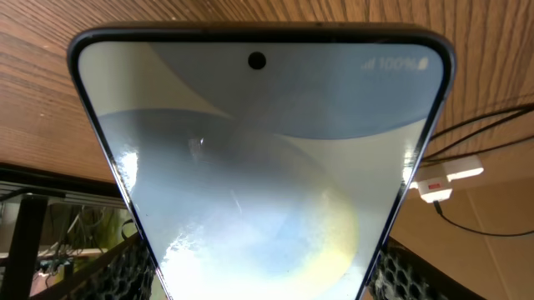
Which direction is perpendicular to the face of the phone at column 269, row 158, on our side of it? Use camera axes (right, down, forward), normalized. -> [-0.03, 0.54, -0.84]
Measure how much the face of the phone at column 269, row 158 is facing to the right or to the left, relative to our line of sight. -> Left by 2 degrees
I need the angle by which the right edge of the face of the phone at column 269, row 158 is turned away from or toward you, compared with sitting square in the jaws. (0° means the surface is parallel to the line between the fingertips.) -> Toward by 1 degree
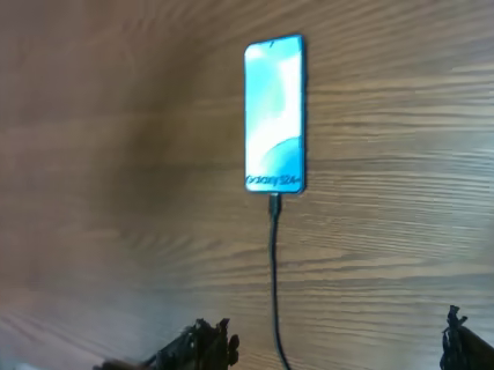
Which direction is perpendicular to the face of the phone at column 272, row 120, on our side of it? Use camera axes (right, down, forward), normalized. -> [-0.67, 0.01, -0.74]
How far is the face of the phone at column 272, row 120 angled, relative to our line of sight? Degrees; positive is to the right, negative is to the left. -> -38
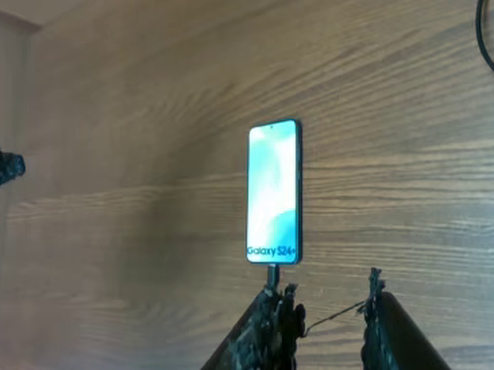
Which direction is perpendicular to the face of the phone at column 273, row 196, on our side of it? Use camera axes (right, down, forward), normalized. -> [-0.71, -0.09, -0.69]
